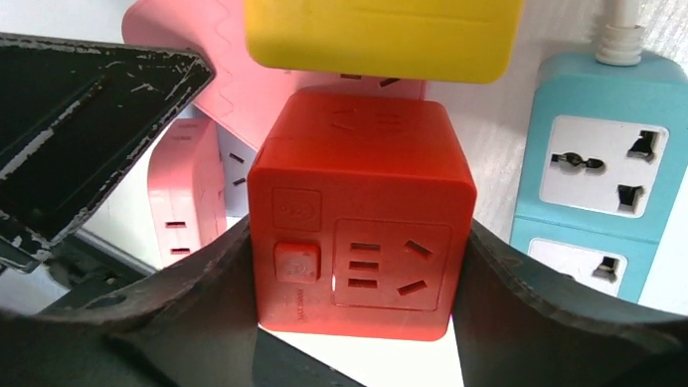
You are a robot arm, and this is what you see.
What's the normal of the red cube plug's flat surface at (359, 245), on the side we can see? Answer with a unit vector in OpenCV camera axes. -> (-0.08, 0.46, -0.88)
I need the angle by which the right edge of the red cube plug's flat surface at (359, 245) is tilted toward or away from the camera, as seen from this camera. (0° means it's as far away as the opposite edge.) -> 3 deg toward
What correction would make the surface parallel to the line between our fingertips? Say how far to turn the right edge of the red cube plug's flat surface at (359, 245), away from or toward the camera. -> Turn it 2 deg away from the camera
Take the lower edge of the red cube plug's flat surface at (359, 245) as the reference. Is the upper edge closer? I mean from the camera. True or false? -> True
